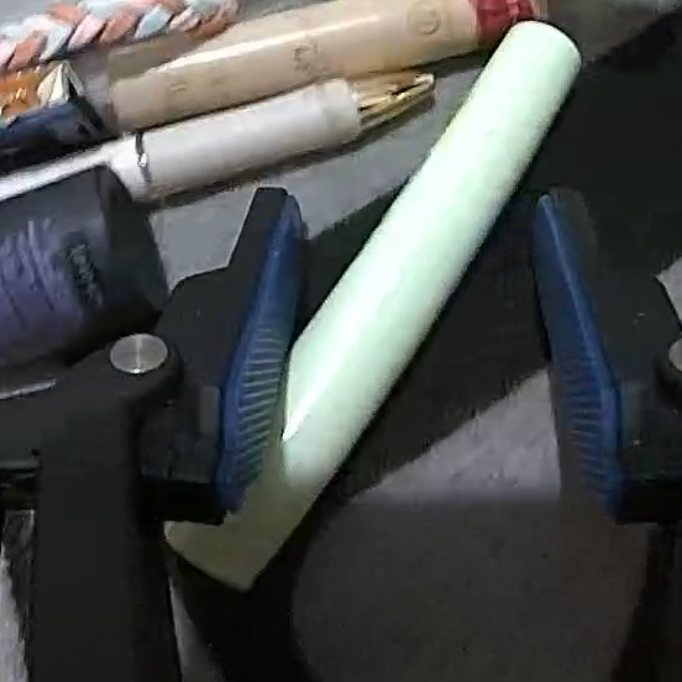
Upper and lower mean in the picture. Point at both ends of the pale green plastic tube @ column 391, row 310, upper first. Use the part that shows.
column 552, row 27 and column 219, row 580
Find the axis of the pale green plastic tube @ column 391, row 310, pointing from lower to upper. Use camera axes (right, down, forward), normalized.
x=0.51, y=-0.84, z=0.16
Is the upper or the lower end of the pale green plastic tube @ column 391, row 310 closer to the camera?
Lower.
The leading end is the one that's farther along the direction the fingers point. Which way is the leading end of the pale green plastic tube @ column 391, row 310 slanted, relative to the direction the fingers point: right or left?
Right.
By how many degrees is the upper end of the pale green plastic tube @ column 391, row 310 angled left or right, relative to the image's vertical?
31° right.
